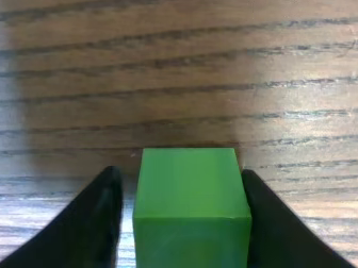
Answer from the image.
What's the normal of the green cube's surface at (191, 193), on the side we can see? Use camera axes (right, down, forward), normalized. x=0.03, y=-0.82, z=-0.58
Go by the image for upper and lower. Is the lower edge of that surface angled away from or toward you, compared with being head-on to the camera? toward
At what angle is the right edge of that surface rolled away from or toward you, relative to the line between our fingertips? away by 1°
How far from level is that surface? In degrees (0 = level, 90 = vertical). 86°
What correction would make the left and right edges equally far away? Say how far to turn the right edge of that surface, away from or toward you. turn it toward me by 4°
